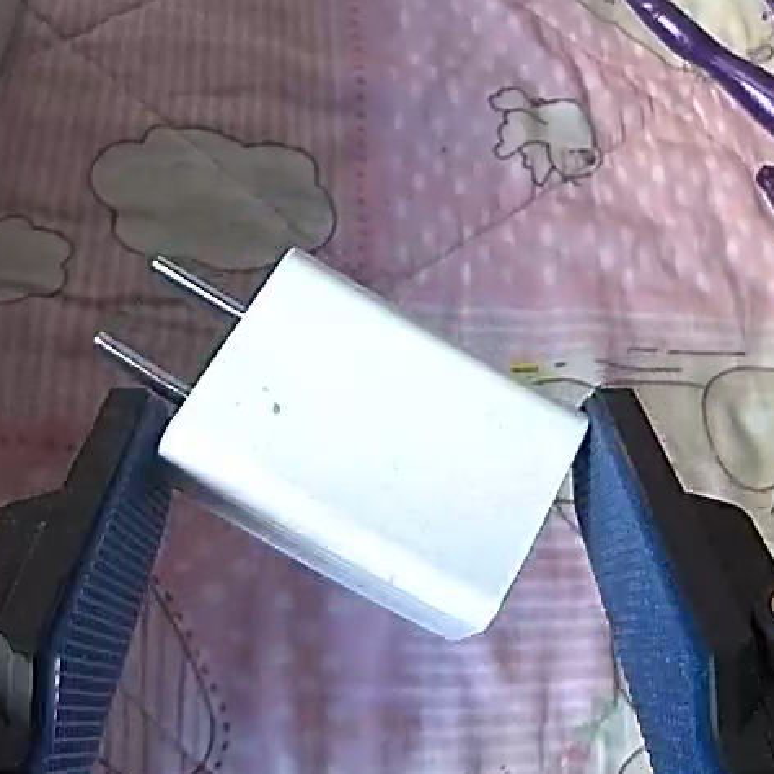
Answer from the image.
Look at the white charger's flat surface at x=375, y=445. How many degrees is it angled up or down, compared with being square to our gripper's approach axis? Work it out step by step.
Normal (right, down, forward): x=0.12, y=-0.26, z=-0.96
Fingers: x=-0.03, y=-0.48, z=0.88
Result: up by 44°
